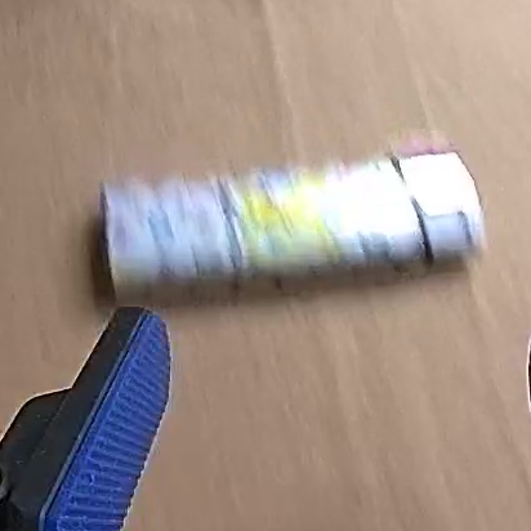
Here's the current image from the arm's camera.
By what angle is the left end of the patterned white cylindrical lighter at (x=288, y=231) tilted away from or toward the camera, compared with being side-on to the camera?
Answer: 5° toward
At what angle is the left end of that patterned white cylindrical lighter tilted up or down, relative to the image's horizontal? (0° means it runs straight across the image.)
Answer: 6° down
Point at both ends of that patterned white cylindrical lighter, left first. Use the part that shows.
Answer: (x=93, y=251) and (x=482, y=207)
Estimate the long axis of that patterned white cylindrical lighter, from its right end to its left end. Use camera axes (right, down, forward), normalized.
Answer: [-0.99, 0.12, -0.05]
